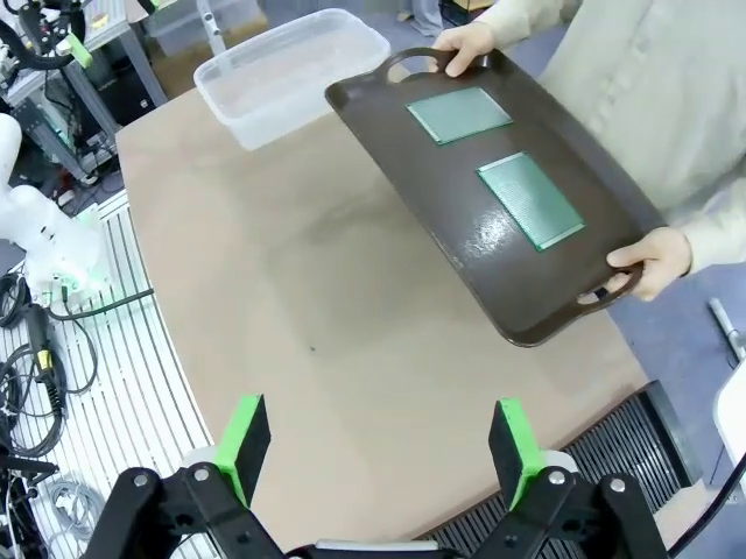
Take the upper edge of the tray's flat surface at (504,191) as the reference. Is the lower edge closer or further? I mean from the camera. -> Closer
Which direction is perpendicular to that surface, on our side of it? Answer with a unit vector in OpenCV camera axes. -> (0.02, -0.40, -0.92)
